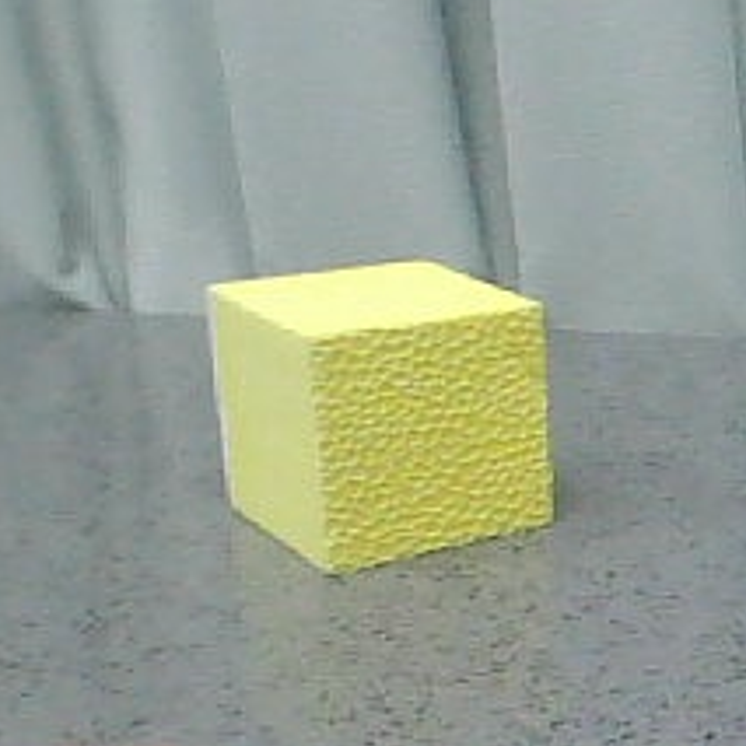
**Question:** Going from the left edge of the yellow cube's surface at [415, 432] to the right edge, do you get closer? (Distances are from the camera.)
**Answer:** nope

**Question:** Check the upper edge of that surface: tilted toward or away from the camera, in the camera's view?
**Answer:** toward

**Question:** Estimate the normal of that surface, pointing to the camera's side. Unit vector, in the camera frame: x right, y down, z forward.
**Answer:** x=0.41, y=0.23, z=-0.88

